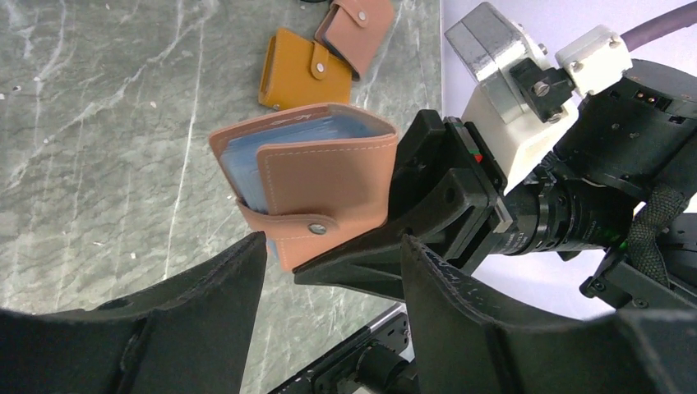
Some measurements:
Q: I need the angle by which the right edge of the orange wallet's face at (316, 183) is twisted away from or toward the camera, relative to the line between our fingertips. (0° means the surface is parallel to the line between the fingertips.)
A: 6 deg away from the camera.
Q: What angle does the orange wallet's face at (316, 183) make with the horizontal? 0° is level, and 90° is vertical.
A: 48 deg.
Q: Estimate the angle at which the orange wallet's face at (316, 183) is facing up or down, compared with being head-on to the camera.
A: 44 deg down.
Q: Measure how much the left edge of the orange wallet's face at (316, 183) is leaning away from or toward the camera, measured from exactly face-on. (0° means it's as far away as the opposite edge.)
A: 3 deg toward the camera.
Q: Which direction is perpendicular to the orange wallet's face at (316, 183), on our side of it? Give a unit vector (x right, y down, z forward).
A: x=0.10, y=0.73, z=-0.68
